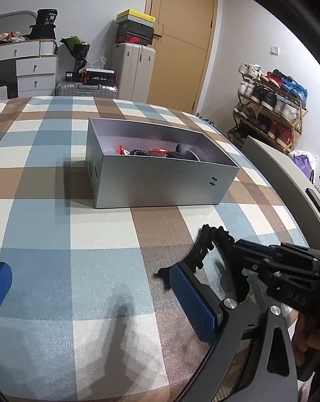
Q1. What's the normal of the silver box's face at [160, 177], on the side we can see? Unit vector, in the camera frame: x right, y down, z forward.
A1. x=0.36, y=0.69, z=-0.63

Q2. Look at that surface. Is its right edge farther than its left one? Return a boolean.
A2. True

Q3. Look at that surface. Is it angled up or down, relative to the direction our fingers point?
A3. Down

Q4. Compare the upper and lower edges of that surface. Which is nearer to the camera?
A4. The upper edge

